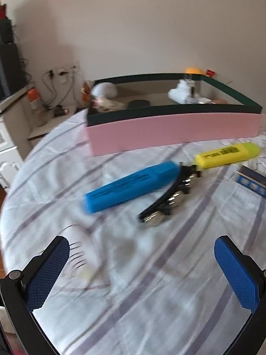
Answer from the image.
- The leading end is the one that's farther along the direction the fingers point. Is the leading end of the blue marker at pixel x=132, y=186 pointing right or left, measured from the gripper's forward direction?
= right
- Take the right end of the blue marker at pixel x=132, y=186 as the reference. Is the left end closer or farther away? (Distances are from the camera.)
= closer
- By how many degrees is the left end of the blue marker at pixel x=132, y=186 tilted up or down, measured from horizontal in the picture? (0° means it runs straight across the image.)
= down by 23 degrees
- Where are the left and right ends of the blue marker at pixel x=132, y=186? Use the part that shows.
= x=86, y=206 and x=179, y=166
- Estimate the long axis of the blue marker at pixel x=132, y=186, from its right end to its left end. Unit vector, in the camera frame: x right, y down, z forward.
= x=-0.90, y=0.38, z=-0.22
